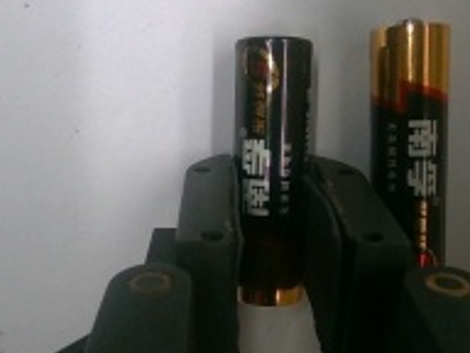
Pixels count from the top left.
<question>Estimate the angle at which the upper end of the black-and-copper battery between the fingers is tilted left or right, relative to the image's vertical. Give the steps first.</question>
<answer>Ends: upper (273, 37); lower (270, 305)
Result: 1 degree right.</answer>
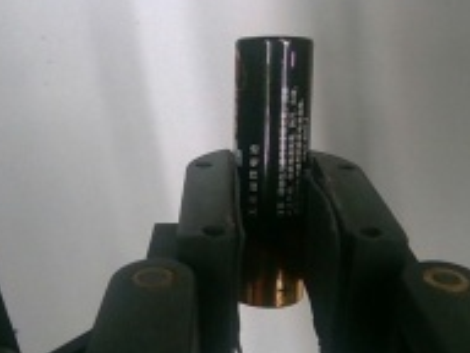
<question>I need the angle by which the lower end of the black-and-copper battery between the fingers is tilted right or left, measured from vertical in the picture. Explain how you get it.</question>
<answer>Ends: lower (273, 305); upper (275, 37)
Result: 0 degrees.</answer>
